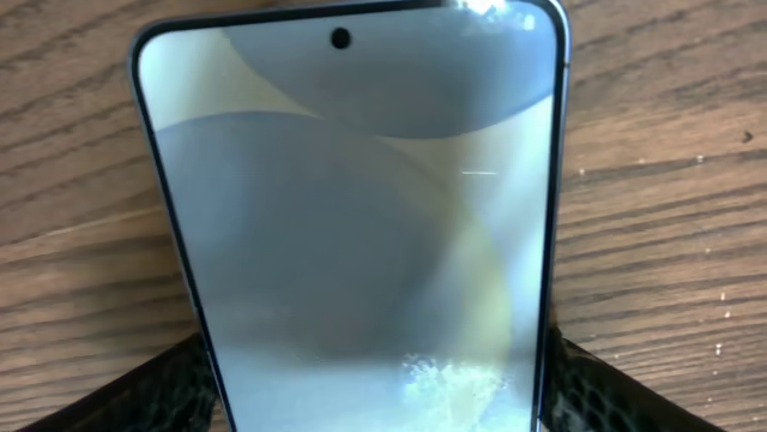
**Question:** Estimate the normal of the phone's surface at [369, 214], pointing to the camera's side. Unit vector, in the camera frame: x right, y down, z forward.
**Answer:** (-0.01, 0.36, -0.93)

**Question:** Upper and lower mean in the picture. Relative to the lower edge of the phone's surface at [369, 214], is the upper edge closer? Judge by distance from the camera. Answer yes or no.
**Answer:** Yes

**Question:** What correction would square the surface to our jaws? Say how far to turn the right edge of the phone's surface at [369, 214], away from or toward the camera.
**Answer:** 0 deg

